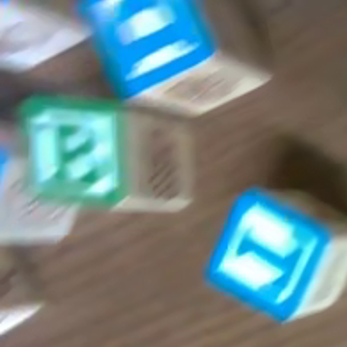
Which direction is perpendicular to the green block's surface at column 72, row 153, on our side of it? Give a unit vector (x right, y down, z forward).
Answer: x=-0.59, y=-0.01, z=-0.81
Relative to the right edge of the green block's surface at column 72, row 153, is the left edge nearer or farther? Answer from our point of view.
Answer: farther
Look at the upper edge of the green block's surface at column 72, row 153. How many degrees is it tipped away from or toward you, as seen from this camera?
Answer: 2 deg away from me
